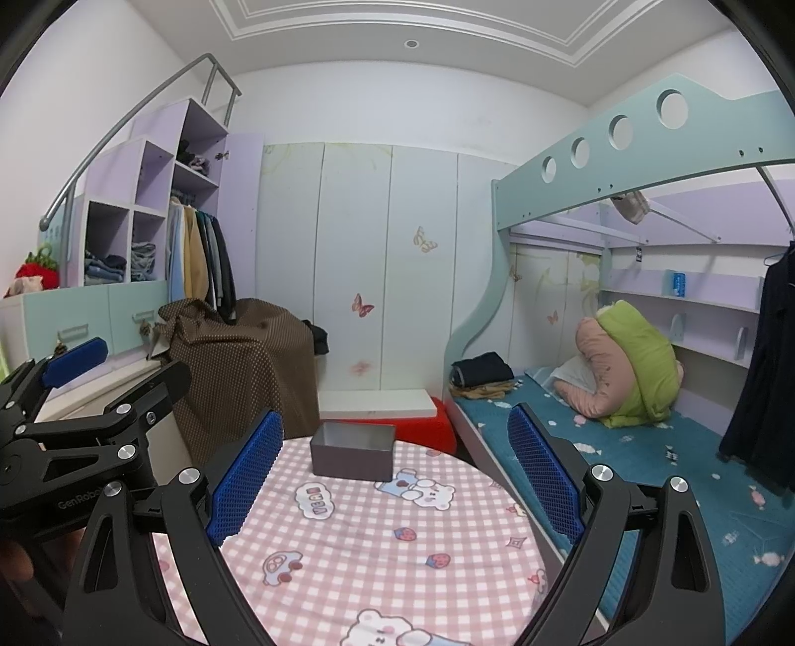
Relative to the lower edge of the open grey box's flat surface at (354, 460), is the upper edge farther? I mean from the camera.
nope

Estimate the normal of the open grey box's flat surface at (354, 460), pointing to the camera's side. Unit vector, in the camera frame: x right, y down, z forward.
(-0.05, 0.12, -0.99)

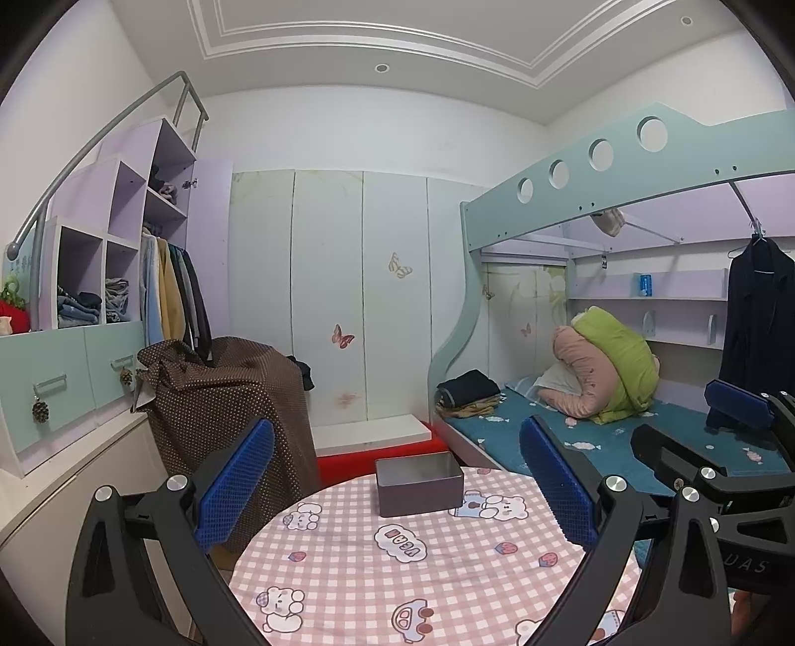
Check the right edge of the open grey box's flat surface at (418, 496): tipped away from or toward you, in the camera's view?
away

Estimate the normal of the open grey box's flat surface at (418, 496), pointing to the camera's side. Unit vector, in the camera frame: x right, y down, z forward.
(0.12, 0.04, -0.99)

